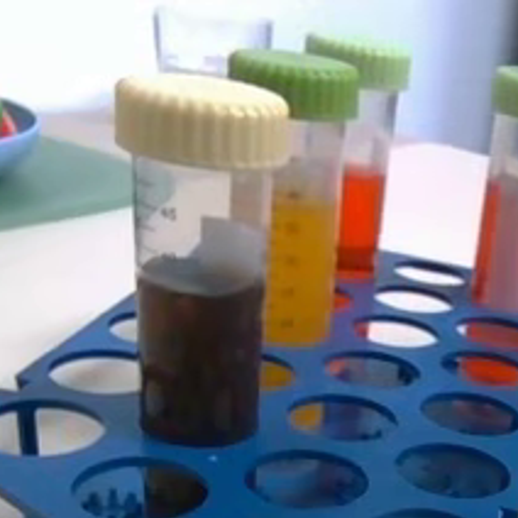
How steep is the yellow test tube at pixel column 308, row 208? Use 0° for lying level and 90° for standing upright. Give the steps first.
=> Ends: upper column 328, row 56; lower column 291, row 346
Axis, lower to upper (right, down, forward): (0.12, -0.91, -0.39)
Up: (0.05, -0.96, -0.29)
Result: 83°.
